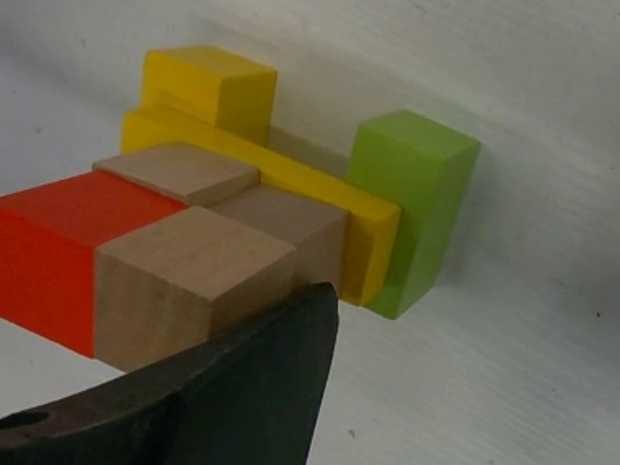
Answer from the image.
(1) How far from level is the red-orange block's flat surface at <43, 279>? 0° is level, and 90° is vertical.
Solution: 2 deg
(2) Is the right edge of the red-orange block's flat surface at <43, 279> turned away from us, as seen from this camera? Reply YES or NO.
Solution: NO
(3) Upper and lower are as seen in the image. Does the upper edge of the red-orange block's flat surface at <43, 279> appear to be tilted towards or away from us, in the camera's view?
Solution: towards
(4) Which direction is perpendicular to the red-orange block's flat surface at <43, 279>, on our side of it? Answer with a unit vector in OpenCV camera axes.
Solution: x=-0.53, y=0.30, z=-0.80
